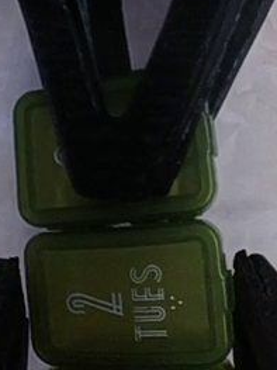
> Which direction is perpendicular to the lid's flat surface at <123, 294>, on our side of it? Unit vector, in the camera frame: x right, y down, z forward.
x=-0.18, y=-0.02, z=-0.98
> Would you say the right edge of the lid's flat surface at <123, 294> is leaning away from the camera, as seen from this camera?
no
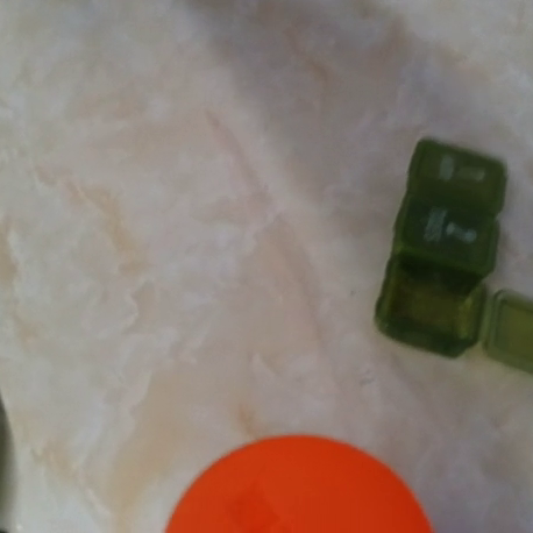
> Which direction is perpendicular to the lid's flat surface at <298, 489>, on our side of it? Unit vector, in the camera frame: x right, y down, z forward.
x=-0.01, y=-0.55, z=-0.84
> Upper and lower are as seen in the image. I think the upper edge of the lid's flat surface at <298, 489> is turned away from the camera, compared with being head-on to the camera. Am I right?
yes
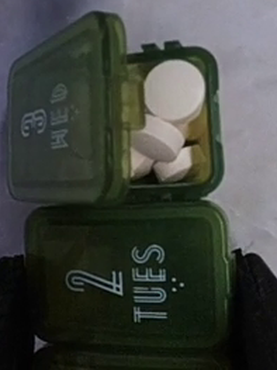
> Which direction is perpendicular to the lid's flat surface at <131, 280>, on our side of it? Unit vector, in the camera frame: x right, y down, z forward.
x=-0.30, y=0.00, z=-0.95
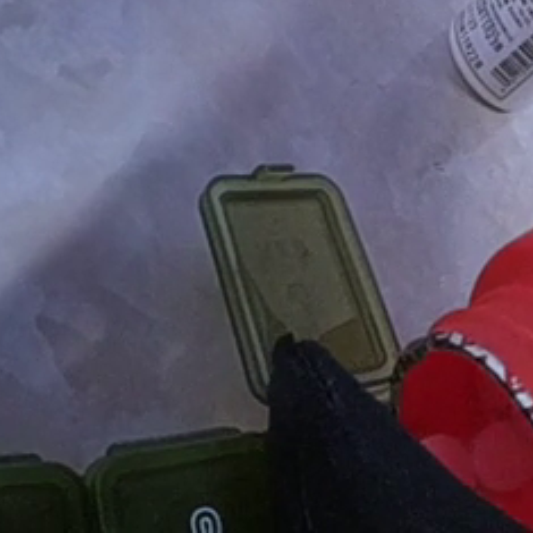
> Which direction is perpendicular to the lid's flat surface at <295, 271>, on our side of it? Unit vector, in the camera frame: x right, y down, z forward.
x=0.50, y=-0.40, z=-0.77
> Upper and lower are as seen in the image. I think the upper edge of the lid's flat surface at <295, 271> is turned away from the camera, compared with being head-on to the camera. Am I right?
yes
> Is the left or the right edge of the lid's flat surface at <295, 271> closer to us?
left
